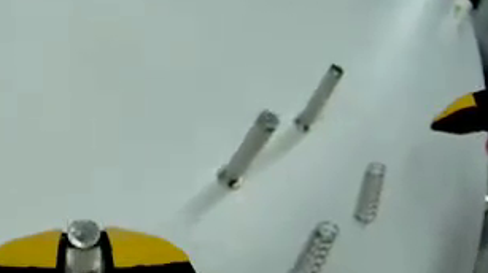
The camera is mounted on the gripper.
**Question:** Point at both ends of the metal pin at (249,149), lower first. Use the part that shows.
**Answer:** (223,184) and (272,113)

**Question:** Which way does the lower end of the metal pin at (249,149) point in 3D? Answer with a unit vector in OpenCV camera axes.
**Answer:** [-0.39, 0.61, 0.69]

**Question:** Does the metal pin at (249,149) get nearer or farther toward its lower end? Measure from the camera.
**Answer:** farther

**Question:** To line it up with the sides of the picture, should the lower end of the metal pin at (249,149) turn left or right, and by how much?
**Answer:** turn it 34° right

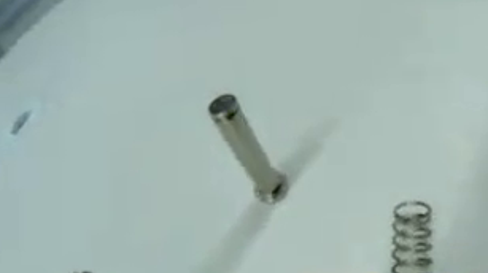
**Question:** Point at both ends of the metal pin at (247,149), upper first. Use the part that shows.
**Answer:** (217,98) and (280,199)

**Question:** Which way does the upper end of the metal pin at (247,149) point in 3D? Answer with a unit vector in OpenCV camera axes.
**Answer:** [-0.38, -0.62, -0.69]

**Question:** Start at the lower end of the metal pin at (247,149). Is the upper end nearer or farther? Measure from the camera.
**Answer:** nearer

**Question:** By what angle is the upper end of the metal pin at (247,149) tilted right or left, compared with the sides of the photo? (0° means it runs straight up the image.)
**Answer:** 32° left

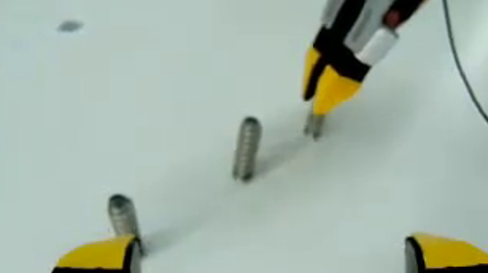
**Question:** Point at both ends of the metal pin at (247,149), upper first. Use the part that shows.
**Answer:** (252,117) and (241,180)

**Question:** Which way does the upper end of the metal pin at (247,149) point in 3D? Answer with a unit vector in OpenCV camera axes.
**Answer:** [0.12, -0.74, -0.66]

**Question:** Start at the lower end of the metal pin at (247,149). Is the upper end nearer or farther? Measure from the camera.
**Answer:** nearer

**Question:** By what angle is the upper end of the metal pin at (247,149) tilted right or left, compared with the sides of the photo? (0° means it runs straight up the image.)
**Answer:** 10° right

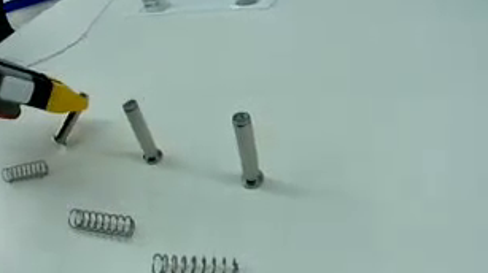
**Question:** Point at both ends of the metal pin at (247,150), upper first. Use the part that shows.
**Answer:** (240,112) and (254,188)

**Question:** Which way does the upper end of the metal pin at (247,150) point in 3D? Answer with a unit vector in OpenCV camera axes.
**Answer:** [-0.15, -0.74, -0.66]

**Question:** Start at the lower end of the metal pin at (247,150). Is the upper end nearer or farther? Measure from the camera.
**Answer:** nearer

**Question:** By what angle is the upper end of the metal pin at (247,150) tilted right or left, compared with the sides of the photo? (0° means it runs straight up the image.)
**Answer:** 10° left

